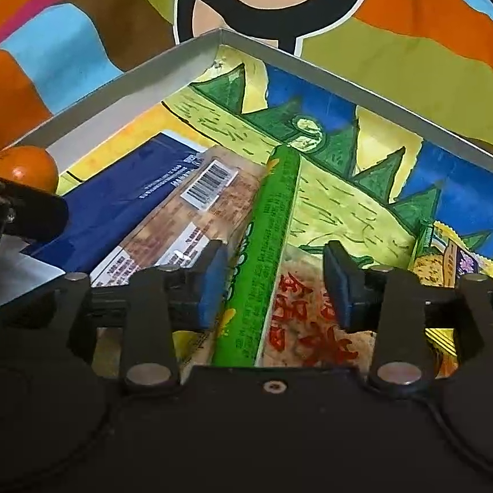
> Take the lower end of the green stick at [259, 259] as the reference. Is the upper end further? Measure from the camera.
yes
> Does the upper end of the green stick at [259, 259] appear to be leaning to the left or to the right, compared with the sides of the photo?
right
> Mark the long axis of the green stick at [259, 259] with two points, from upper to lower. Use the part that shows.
[288, 147] and [230, 370]
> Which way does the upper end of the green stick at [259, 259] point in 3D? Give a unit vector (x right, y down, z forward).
x=0.22, y=-0.76, z=0.62
